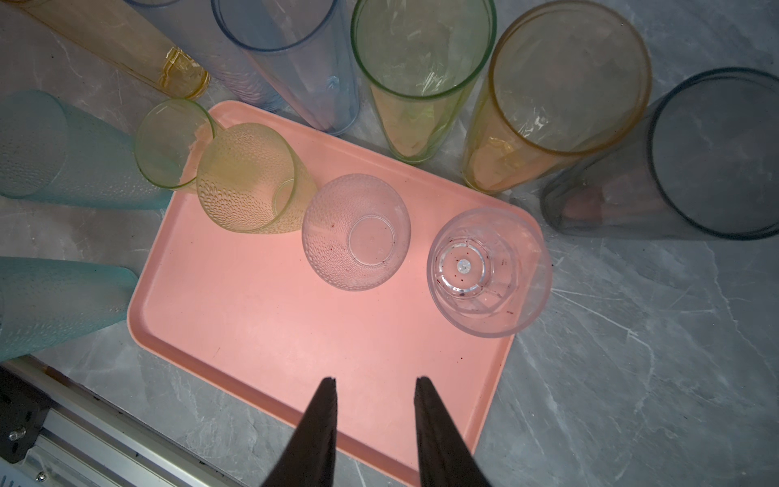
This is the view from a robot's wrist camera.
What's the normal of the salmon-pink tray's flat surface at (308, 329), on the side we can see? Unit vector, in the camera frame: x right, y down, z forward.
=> x=-0.06, y=-0.06, z=-1.00
